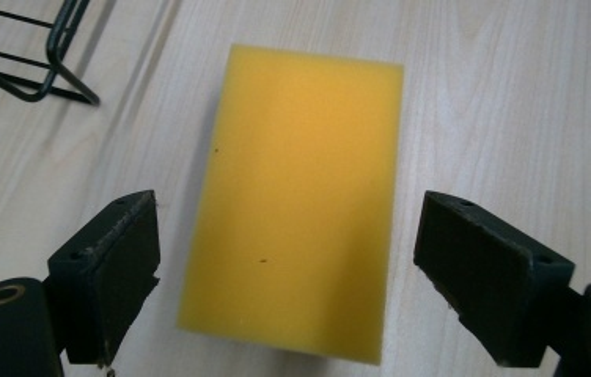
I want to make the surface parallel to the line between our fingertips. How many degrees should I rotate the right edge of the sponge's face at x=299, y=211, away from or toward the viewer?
turn it 1 degree away from the viewer
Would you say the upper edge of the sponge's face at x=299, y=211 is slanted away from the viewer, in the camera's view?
yes
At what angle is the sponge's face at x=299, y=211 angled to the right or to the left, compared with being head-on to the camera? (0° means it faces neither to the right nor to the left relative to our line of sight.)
5 degrees to the right
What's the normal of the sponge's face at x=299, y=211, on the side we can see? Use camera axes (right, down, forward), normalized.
[0.08, -0.22, -0.97]
